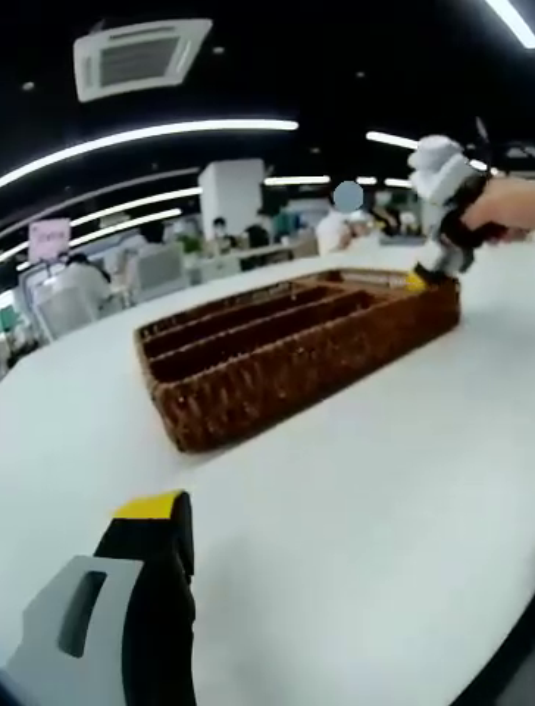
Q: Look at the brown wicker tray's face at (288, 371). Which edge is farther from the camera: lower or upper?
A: Lower
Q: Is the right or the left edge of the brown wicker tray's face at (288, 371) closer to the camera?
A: Left
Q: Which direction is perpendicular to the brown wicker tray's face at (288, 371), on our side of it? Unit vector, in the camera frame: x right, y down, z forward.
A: (0.44, 0.18, -0.88)
